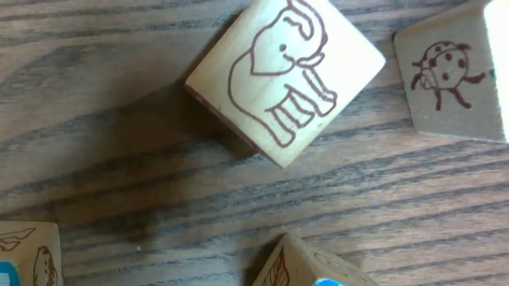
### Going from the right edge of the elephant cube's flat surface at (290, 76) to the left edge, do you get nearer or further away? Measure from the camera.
nearer

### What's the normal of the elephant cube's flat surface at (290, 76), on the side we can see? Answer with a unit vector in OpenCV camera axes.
[0.18, 0.12, -0.98]

